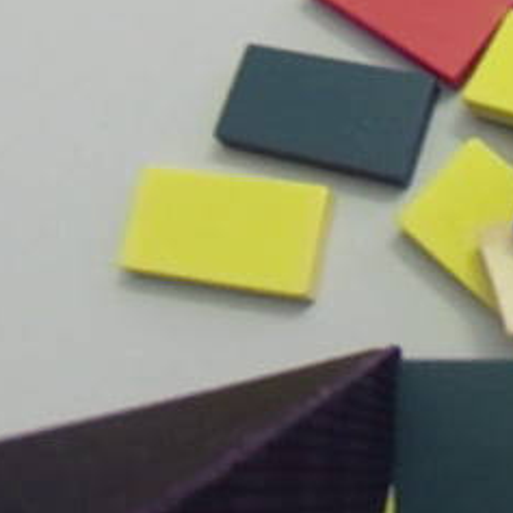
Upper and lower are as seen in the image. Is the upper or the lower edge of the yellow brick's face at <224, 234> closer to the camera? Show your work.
Normal (right, down, forward): [-0.39, -0.24, -0.89]
Result: lower
